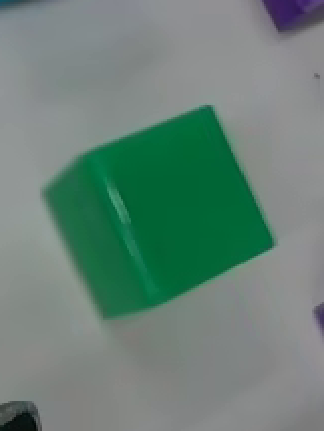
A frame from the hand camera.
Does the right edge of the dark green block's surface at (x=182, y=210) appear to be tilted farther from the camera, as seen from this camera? yes
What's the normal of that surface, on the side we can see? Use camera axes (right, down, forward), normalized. x=0.34, y=-0.18, z=-0.92
